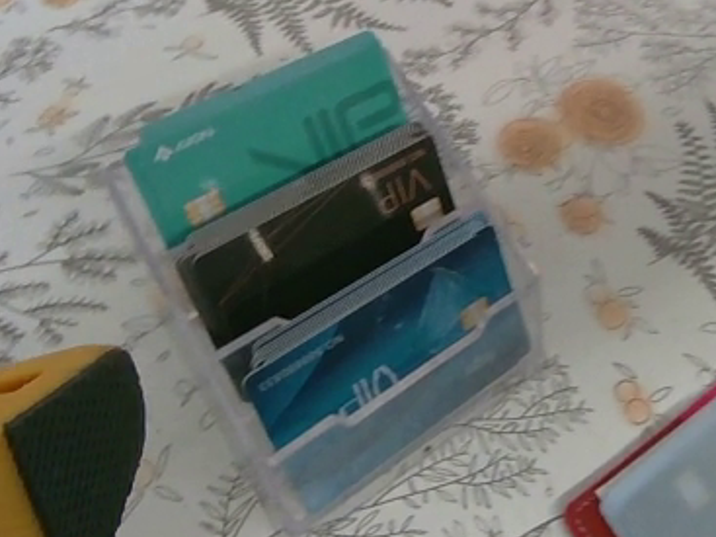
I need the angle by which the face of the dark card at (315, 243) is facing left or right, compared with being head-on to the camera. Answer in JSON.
{"direction": "right", "degrees": 23}
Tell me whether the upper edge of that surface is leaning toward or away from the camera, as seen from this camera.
Toward.
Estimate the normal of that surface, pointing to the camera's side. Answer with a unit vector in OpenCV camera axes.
x=0.43, y=0.31, z=-0.85
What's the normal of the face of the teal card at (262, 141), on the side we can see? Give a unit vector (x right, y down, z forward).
x=0.39, y=0.23, z=-0.89
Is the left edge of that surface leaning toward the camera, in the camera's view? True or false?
True.
